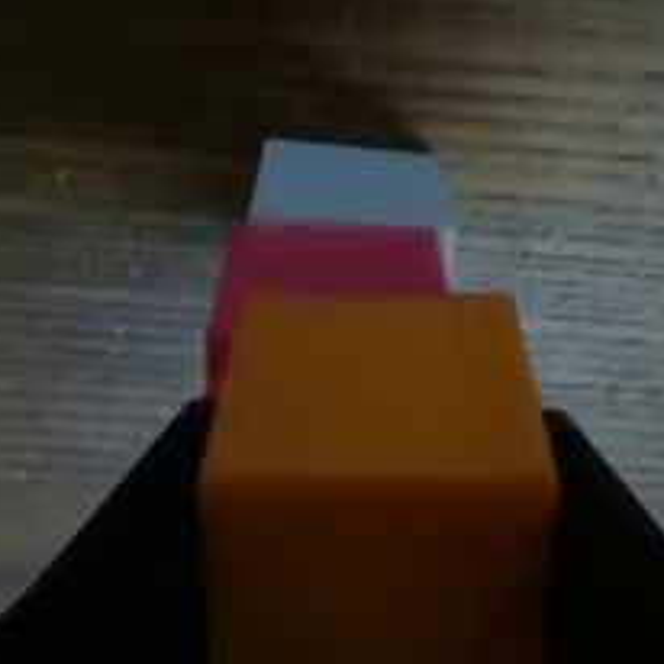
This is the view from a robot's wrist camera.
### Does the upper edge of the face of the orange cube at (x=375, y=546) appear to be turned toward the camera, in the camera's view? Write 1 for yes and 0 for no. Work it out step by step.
Normal (right, down, forward): [-0.01, 0.40, -0.92]
Result: 1

